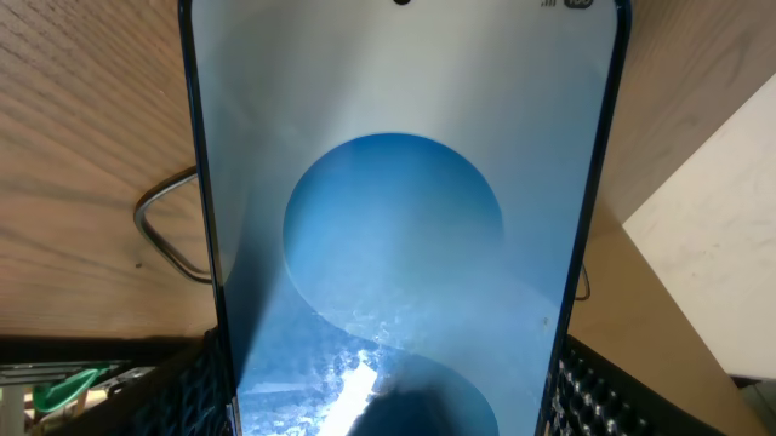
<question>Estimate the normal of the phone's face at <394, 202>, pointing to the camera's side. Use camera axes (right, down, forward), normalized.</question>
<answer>(-0.08, 0.33, -0.94)</answer>
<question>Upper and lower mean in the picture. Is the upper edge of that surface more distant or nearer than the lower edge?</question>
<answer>Nearer</answer>
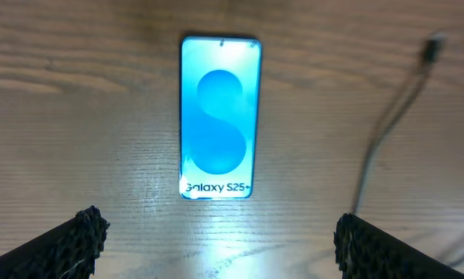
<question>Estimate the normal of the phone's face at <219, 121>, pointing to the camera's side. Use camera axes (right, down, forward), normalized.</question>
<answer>(0.14, 0.24, -0.96)</answer>
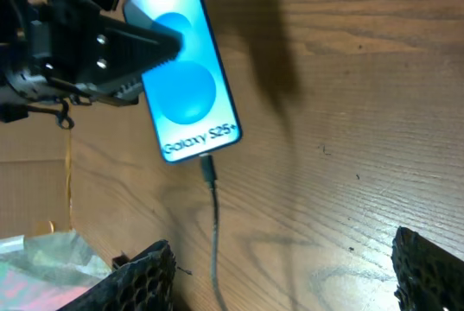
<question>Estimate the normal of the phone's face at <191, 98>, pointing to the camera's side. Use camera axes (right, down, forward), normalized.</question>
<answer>(-0.28, 0.03, -0.96)</answer>
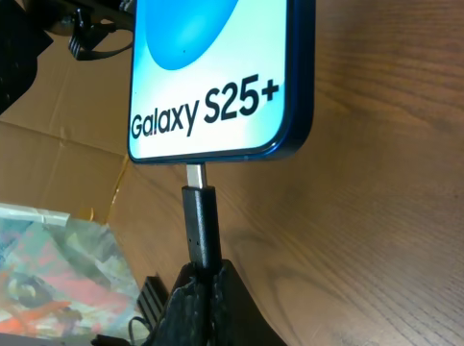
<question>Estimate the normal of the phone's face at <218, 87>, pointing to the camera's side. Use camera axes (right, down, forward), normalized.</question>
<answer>(-0.67, -0.06, -0.74)</answer>
